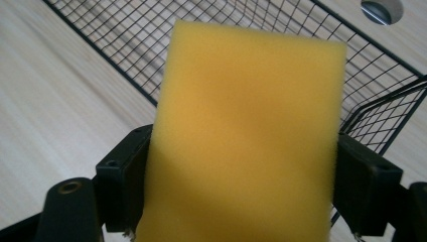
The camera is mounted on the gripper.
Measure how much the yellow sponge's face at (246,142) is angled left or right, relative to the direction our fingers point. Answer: left by 3°
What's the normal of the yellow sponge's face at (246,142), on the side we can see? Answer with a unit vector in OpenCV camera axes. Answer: x=-0.03, y=-0.07, z=-1.00
